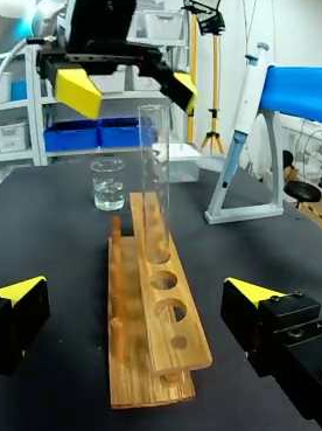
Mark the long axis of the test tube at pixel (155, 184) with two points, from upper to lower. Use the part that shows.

(153, 105) and (156, 263)

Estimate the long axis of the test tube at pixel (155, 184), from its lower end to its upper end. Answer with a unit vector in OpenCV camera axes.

[0.00, -0.90, -0.43]

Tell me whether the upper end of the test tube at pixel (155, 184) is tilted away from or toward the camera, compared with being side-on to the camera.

Toward.

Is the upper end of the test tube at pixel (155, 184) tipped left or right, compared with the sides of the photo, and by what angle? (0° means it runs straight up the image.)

1° left.

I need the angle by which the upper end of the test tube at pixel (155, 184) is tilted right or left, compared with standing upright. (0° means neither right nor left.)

2° left.

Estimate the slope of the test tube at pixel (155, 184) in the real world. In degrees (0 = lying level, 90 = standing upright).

86°.

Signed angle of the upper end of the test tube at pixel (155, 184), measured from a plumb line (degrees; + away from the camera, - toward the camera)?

4

